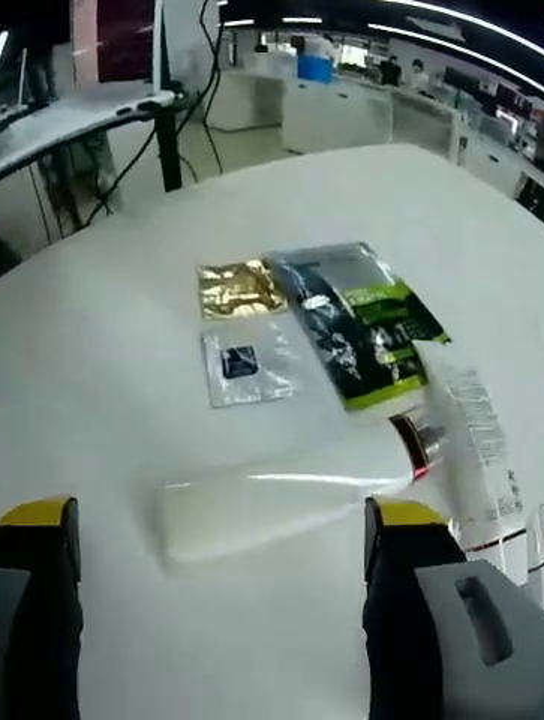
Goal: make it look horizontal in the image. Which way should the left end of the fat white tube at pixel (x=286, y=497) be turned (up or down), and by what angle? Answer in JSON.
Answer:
{"turn": "up", "degrees": 20}
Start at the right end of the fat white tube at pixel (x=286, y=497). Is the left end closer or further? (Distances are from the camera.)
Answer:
Closer
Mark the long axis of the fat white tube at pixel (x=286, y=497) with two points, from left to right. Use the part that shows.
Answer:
(x=161, y=533) and (x=405, y=445)
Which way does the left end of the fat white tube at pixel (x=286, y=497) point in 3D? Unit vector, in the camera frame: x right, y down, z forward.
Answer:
[-0.92, 0.24, -0.30]
